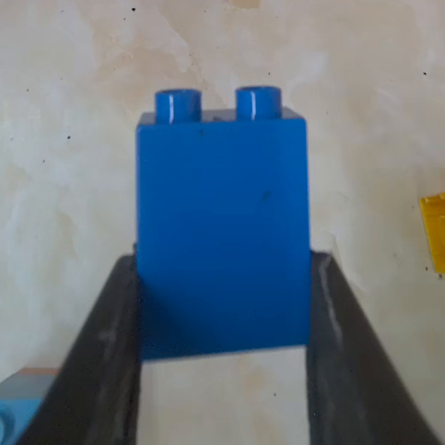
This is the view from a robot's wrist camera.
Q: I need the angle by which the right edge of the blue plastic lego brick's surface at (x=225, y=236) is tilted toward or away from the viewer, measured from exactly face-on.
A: 4 deg away
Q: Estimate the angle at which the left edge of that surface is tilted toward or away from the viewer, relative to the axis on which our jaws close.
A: 4 deg toward
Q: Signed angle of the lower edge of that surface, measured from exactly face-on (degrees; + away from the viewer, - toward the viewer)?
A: 14
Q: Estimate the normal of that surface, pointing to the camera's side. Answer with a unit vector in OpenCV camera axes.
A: (0.07, 0.23, -0.97)
